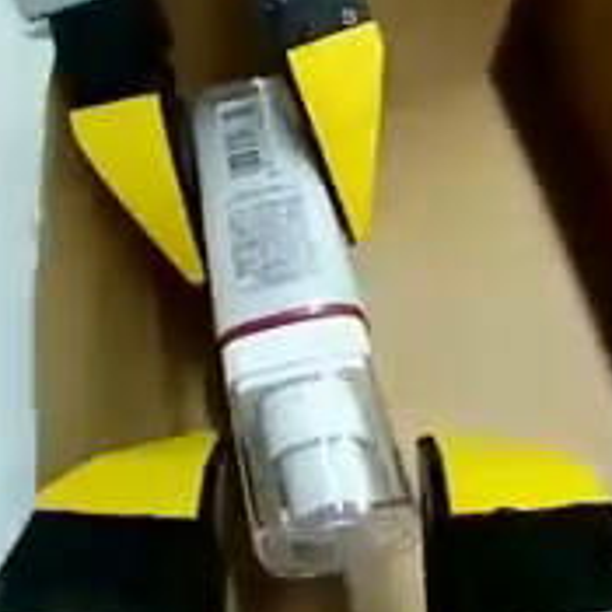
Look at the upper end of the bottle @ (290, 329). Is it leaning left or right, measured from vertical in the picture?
left
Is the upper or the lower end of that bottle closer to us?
the lower end
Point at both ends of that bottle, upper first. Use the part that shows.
(242, 83) and (344, 570)
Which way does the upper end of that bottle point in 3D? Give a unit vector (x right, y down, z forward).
(-0.19, -0.84, 0.50)
